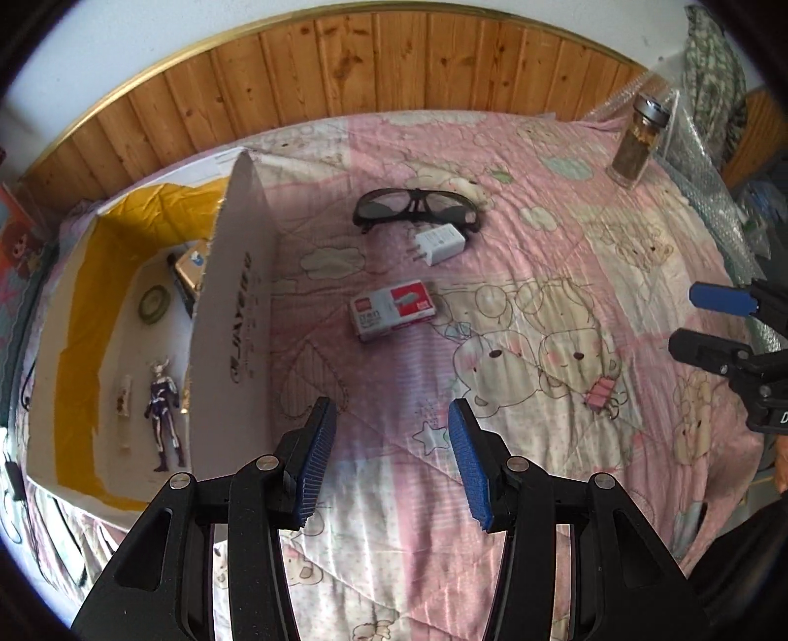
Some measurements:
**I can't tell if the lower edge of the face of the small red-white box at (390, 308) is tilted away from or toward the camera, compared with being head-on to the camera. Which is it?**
toward

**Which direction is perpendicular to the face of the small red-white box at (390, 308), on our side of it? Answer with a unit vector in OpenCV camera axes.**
(-0.02, -0.47, -0.88)

